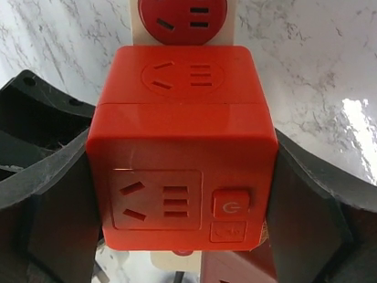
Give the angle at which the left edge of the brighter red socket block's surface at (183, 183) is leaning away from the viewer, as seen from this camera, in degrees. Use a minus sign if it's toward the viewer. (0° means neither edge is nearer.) 1
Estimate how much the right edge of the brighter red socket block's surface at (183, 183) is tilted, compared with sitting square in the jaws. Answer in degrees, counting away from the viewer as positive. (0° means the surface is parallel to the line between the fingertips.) -1
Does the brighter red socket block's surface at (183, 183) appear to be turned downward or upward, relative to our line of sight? Downward
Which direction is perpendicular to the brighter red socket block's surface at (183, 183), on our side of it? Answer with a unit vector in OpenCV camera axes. (-0.01, 0.59, -0.81)
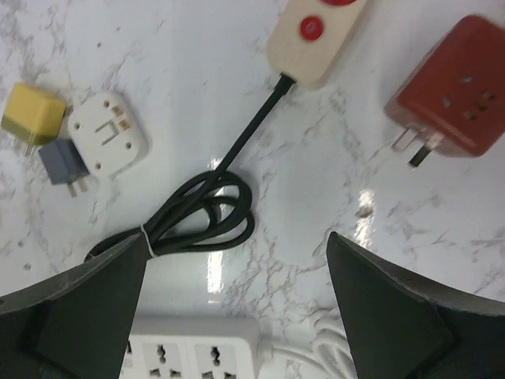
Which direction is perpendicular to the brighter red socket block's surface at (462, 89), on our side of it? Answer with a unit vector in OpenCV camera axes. (-0.22, 0.10, -0.97)
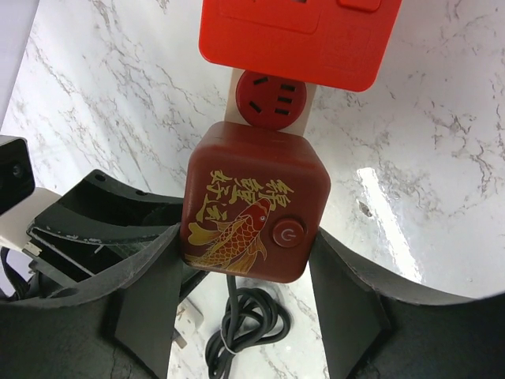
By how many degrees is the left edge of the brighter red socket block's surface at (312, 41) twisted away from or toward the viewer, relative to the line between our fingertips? Away from the viewer by 7 degrees
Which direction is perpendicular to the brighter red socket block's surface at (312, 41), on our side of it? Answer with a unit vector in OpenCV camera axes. (-0.12, 0.43, -0.90)
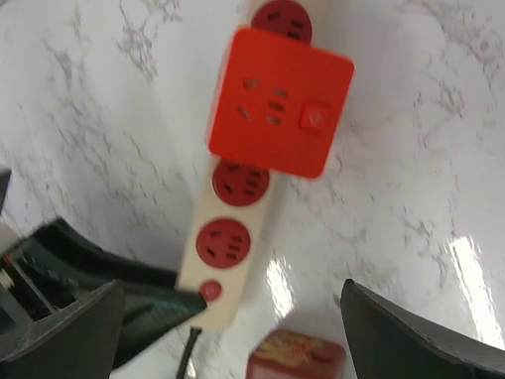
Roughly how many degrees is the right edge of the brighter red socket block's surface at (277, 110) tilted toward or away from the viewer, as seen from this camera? Away from the viewer by 4 degrees
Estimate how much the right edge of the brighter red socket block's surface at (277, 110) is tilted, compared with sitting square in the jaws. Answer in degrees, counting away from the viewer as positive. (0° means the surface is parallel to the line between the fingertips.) -2
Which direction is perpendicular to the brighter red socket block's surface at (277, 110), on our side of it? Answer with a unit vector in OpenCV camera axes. (0.01, 0.22, -0.97)
